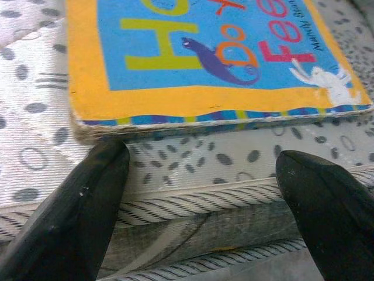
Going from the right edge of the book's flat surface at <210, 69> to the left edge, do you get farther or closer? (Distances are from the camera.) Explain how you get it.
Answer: Normal (right, down, forward): (0.29, -0.40, -0.87)
Result: Closer.
